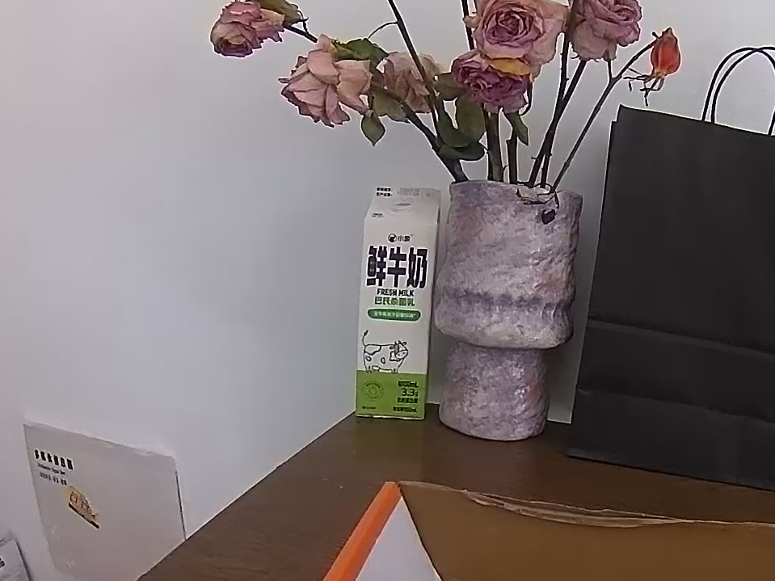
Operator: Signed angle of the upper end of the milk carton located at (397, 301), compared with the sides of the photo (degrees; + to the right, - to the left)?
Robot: 5
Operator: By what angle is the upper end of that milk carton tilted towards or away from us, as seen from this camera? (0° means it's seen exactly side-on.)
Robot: towards by 7 deg
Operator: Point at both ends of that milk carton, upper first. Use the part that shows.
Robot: (408, 187) and (389, 417)
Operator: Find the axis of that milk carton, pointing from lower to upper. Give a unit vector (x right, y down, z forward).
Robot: (0.07, -0.99, -0.10)
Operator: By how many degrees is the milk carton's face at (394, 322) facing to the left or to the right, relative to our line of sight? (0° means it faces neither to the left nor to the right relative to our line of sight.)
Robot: left by 7 deg
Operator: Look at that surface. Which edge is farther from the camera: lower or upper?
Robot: lower
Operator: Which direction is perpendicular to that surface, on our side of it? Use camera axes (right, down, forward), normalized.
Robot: (-0.14, 0.09, -0.99)
